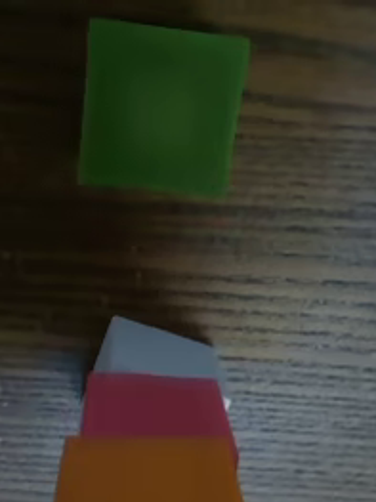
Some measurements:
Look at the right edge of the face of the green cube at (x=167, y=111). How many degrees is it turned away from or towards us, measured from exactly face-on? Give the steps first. Normal (right, down, forward): (0.09, 0.25, -0.96)
Result: 3° away from us.
